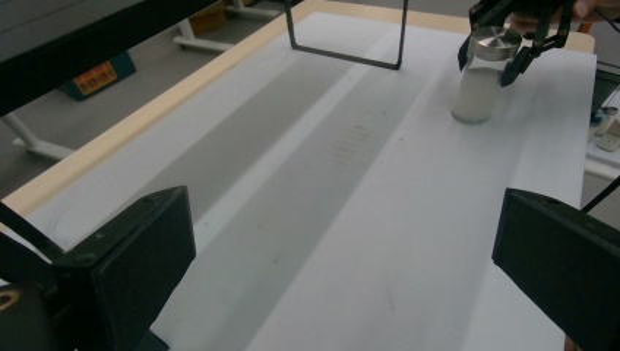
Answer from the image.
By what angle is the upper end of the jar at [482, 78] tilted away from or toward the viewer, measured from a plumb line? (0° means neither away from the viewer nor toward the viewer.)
Away from the viewer by 4 deg

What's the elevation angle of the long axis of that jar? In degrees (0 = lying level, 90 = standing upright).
86 deg

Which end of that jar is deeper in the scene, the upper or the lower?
The lower end

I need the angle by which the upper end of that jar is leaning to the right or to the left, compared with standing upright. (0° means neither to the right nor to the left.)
0 deg

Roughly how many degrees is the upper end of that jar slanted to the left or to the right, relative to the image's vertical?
To the right by 18 deg

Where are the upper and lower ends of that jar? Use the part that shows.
[499, 27] and [467, 123]

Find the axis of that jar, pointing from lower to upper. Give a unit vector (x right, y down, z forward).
[-0.06, -0.72, -0.69]

